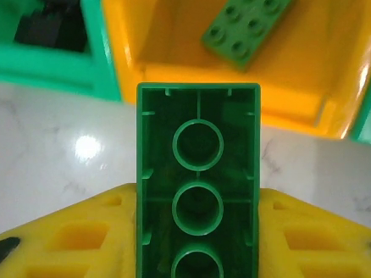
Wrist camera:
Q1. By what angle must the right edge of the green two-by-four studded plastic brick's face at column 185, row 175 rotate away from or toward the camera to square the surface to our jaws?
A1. turn it 1 degree away from the camera

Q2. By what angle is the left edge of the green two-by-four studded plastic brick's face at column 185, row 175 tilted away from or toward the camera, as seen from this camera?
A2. 3 degrees away

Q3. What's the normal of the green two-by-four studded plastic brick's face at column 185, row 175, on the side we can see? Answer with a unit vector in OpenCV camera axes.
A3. (-0.05, 0.05, -1.00)

